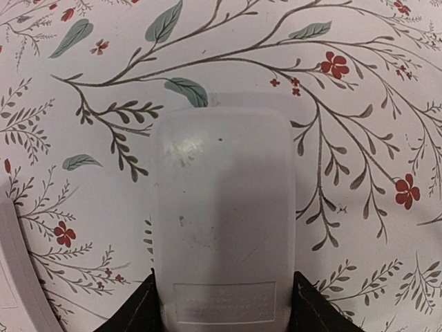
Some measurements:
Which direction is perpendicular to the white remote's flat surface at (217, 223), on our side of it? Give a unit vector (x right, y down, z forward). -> (-0.03, -0.09, -1.00)
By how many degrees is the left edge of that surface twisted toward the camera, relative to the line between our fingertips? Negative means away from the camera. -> -1
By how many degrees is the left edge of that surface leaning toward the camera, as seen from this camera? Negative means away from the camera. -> -3
